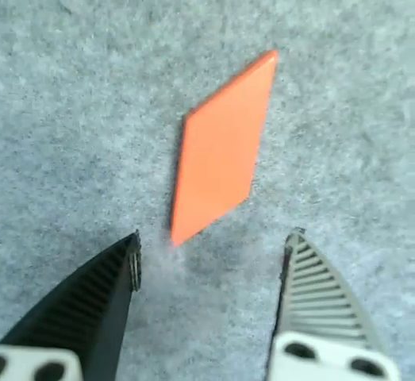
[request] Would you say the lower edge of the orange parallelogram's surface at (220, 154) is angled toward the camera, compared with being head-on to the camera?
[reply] no
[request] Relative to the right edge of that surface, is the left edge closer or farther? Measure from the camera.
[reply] closer
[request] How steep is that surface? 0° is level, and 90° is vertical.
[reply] 5 deg
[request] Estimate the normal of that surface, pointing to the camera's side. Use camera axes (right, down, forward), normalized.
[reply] (0.20, 0.39, -0.90)
